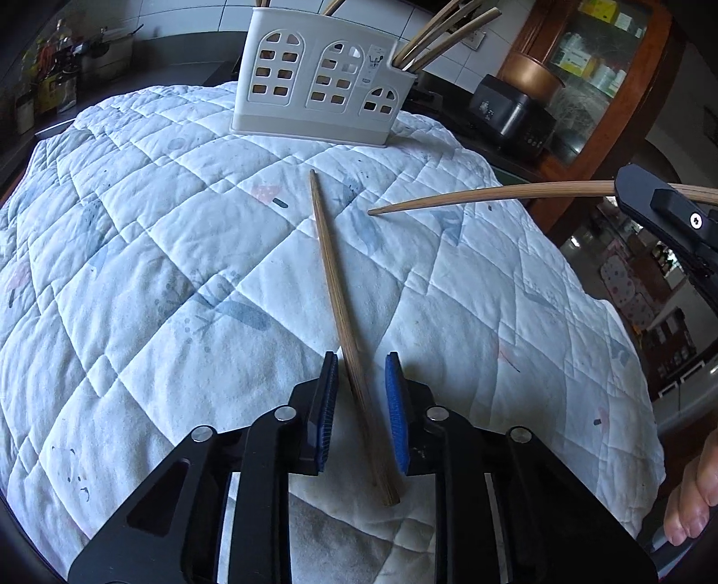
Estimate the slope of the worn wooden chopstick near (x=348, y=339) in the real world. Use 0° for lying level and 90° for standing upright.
0 degrees.
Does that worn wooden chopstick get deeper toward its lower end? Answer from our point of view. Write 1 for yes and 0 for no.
0
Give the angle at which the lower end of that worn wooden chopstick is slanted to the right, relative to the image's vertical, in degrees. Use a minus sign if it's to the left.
14
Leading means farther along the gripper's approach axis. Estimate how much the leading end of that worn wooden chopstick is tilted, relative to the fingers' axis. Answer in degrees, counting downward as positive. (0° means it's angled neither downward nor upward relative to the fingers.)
-41
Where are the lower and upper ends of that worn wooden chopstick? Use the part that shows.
(x=393, y=505) and (x=310, y=170)
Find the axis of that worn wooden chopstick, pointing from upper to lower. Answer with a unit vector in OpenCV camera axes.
x=0.24, y=0.81, z=-0.53
